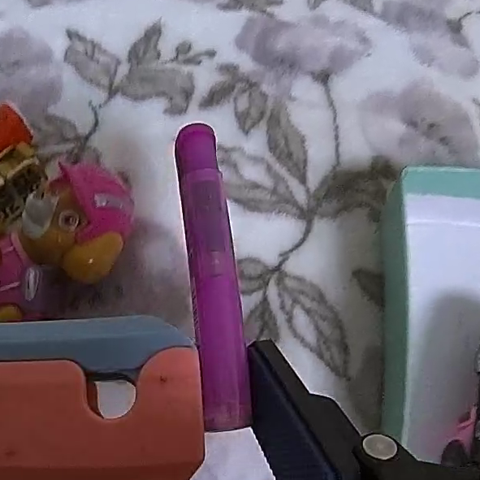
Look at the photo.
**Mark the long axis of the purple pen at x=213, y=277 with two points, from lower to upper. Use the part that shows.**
x=228, y=430 and x=190, y=124

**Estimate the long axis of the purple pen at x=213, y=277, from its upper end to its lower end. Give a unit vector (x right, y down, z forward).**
(0.16, 0.90, -0.40)

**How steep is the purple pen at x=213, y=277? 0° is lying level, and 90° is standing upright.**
2°.

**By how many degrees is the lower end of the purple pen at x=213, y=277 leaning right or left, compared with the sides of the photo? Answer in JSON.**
{"direction": "right", "degrees": 7}

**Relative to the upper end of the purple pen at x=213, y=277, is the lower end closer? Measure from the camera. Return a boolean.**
True

